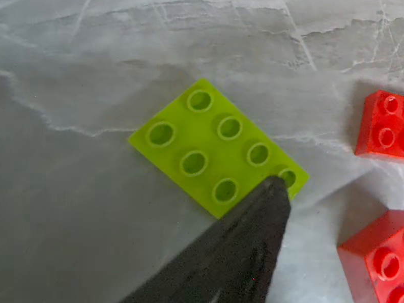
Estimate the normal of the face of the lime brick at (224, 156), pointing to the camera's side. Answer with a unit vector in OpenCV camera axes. [0.01, -0.10, -0.99]
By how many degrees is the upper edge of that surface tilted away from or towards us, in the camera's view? 5° away
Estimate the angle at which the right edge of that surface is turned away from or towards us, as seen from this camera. 3° away
